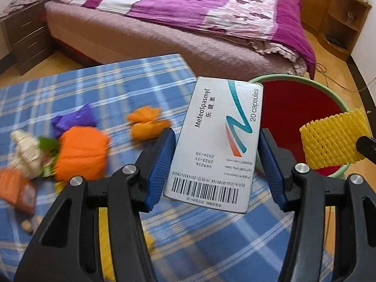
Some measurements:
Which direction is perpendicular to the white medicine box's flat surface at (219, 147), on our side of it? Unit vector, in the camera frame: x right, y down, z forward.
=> [-0.16, -0.36, -0.92]
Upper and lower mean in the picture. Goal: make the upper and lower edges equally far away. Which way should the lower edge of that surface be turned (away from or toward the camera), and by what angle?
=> turn it 19 deg away from the camera
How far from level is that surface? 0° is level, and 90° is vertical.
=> 18 deg
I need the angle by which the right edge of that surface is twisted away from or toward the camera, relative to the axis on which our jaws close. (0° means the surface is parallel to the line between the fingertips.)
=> 2 deg toward
